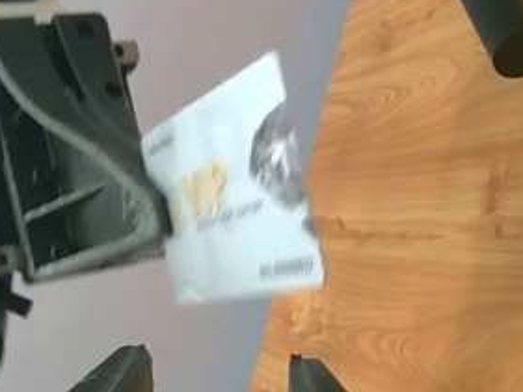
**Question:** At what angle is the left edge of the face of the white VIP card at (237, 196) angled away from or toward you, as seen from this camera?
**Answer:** 60° away from me

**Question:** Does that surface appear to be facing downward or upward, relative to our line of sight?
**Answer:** Downward

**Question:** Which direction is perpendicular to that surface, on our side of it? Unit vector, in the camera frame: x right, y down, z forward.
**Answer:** (-0.84, 0.11, -0.53)

